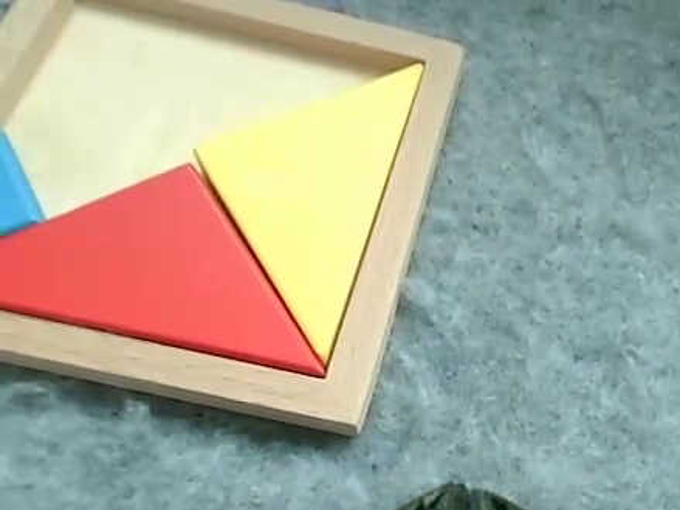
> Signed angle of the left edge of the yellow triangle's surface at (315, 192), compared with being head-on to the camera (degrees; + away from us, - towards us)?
6
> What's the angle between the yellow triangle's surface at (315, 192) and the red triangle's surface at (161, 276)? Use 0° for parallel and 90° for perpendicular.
1°
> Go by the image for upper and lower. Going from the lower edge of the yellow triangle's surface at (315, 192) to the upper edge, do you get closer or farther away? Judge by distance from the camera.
farther away
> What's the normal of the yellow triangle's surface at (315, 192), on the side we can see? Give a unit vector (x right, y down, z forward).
(-0.06, -0.53, -0.85)
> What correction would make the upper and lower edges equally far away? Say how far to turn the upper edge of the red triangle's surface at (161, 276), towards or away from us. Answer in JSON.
{"turn": "towards", "degrees": 31}
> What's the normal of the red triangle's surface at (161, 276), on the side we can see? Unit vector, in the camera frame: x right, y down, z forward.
(-0.07, -0.53, -0.85)
